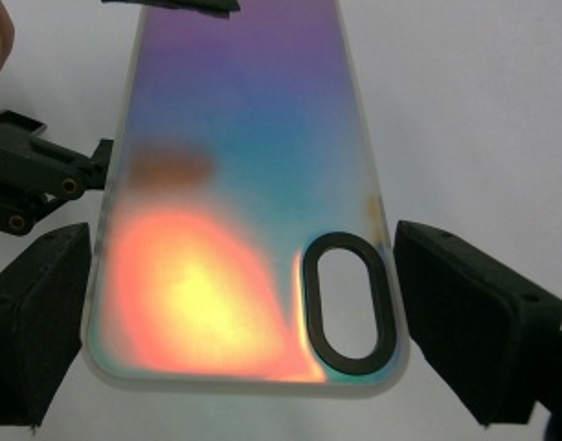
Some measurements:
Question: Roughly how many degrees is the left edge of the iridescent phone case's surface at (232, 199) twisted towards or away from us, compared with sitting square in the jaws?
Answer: 1° away

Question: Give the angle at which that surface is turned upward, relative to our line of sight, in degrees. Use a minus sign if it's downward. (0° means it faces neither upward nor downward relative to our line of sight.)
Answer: 33

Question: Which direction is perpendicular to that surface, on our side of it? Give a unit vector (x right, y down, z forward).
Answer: (0.15, -0.49, -0.86)

